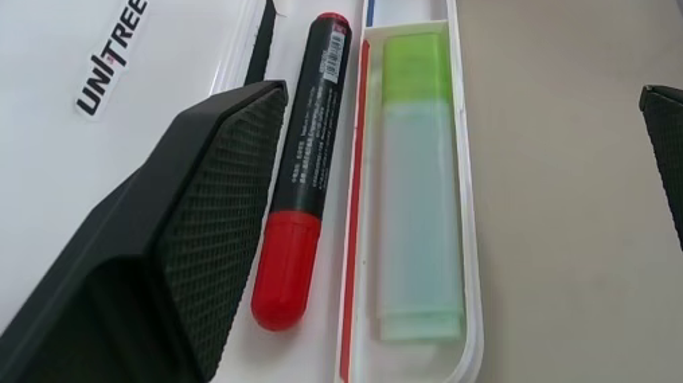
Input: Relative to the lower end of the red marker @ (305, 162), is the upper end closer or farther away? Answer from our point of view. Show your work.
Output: Ends: upper (334, 13); lower (273, 330)
Axis, lower to upper (right, down, forward): [0.11, -0.90, 0.43]
Result: farther away
